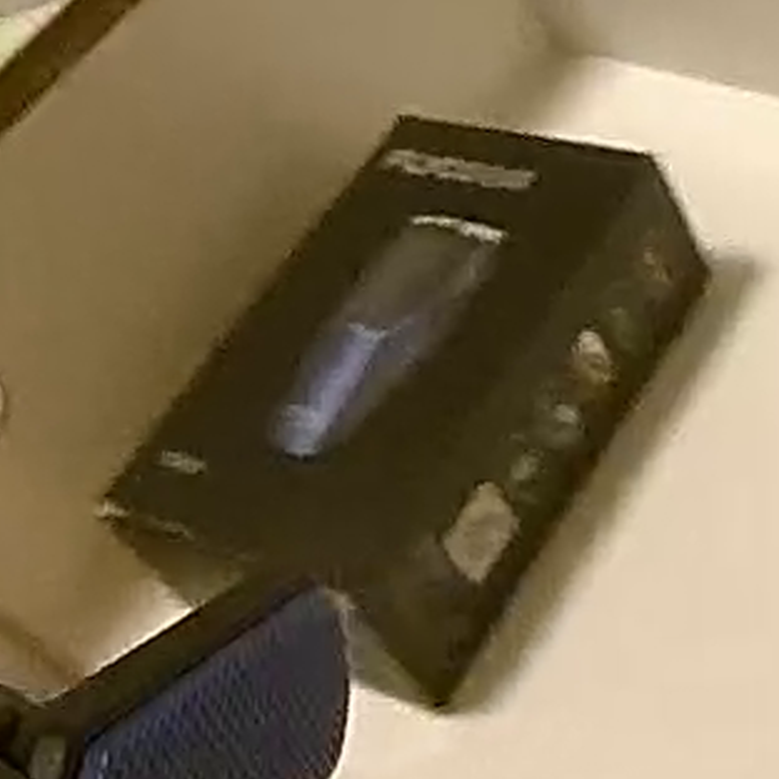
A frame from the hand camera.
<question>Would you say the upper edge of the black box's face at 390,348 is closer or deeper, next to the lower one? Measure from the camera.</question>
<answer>Deeper.</answer>
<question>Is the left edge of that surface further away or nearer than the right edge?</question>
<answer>Further away.</answer>
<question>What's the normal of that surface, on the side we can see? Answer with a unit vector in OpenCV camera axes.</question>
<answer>x=-0.39, y=-0.63, z=-0.67</answer>
